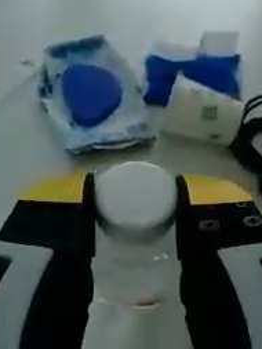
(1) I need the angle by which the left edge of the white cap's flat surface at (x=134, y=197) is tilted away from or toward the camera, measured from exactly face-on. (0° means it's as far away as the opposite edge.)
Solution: 3 degrees away
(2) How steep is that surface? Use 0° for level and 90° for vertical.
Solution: 4 degrees
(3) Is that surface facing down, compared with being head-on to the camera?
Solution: no
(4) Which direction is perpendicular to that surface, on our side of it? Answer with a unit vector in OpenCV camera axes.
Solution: (-0.05, -0.56, -0.83)
